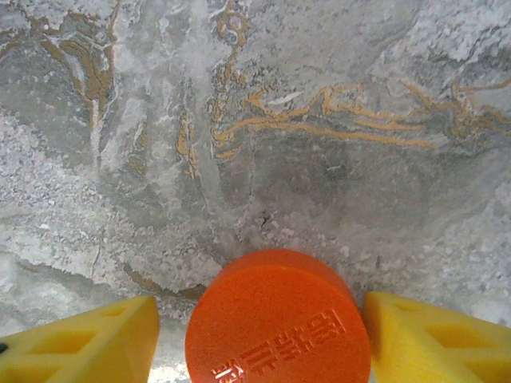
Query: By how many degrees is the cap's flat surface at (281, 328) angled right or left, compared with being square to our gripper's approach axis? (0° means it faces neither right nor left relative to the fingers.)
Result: 6° left
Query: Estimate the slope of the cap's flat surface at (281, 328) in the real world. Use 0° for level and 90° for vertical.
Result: 1°
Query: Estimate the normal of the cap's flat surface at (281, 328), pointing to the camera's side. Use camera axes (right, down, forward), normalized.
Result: (-0.11, 0.07, -0.99)
